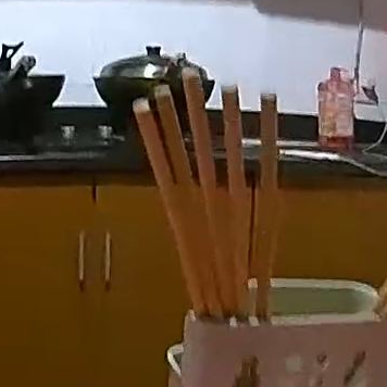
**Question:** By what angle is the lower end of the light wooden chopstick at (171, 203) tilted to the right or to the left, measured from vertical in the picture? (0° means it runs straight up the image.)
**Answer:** right by 16°

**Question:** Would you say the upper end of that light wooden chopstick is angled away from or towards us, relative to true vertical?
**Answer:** towards

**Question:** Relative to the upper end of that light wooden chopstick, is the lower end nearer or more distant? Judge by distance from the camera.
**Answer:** more distant

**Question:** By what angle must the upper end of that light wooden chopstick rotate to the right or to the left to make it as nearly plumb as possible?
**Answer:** turn it right by 17°

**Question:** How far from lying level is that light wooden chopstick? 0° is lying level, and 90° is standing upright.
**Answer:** 61°

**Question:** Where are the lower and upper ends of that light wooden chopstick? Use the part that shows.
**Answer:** (199, 309) and (139, 98)

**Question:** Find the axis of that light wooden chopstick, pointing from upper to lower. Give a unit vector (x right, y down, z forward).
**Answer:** (0.21, 0.84, 0.51)

